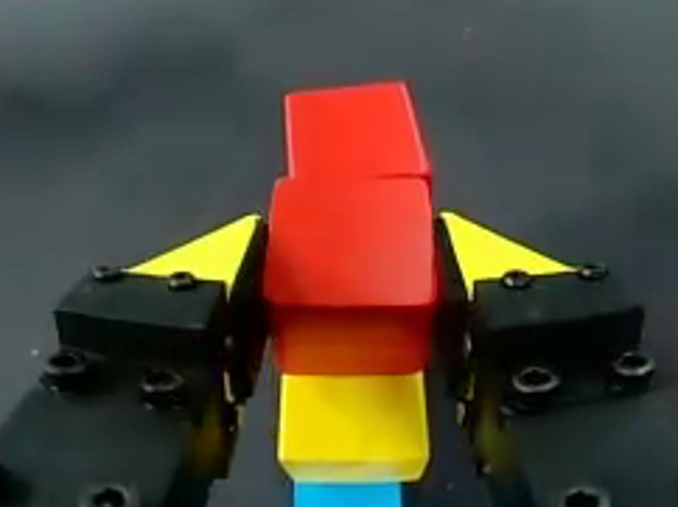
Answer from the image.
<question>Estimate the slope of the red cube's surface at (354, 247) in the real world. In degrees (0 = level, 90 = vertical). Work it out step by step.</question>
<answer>Normal (right, down, forward): (-0.06, -0.52, -0.85)
Up: (-0.06, -0.54, -0.84)
Result: 2 deg</answer>
